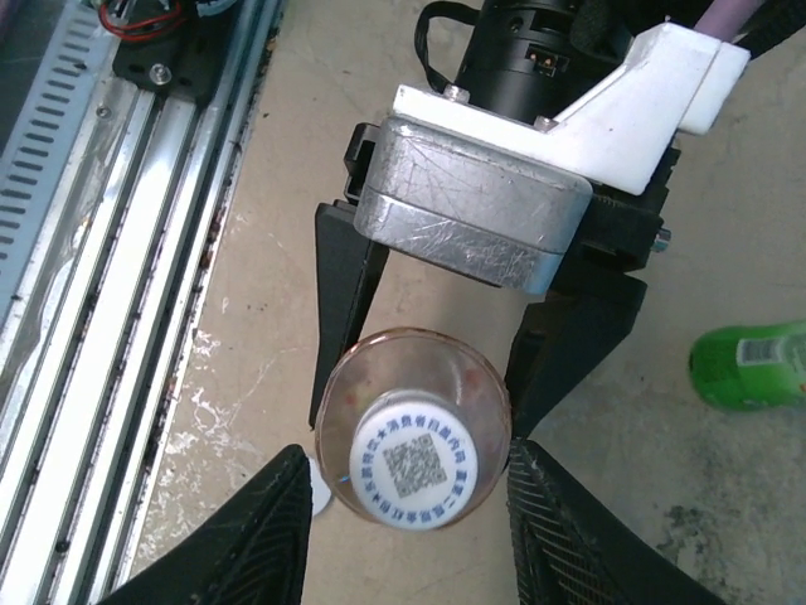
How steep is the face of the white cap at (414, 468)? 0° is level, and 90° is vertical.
20 degrees
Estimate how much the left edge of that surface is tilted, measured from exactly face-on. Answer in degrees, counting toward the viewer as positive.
-2
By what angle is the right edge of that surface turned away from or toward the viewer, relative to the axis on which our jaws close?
Toward by 2 degrees
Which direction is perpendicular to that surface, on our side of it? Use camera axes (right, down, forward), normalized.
(-0.05, 0.04, -1.00)
